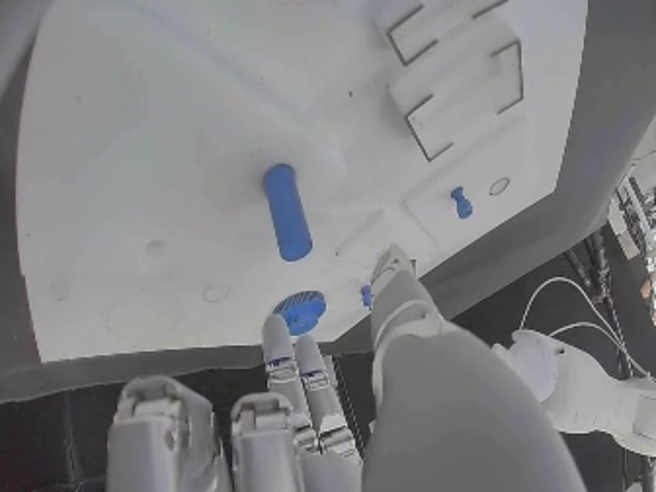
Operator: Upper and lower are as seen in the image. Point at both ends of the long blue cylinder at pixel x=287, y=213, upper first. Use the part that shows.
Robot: x=276, y=165 and x=298, y=259
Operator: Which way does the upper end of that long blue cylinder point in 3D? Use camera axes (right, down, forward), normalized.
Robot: [-0.30, -0.83, 0.47]
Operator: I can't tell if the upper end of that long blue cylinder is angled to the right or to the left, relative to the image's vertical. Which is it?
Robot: to the left
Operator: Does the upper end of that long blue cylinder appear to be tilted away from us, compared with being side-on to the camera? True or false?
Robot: true
